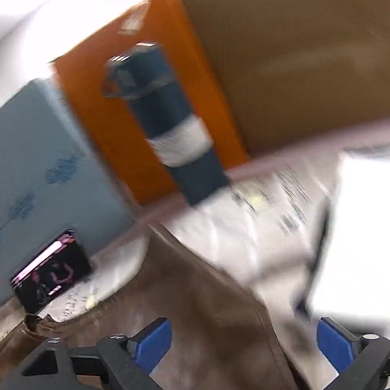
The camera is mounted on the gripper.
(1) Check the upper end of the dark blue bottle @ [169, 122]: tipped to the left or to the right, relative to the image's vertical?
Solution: Left.
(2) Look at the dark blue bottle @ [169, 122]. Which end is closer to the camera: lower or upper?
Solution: Upper.
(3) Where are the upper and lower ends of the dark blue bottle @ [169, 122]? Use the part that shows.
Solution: [129, 48] and [210, 197]
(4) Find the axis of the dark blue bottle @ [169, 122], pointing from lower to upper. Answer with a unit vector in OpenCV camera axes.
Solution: x=-0.44, y=-0.76, z=-0.47
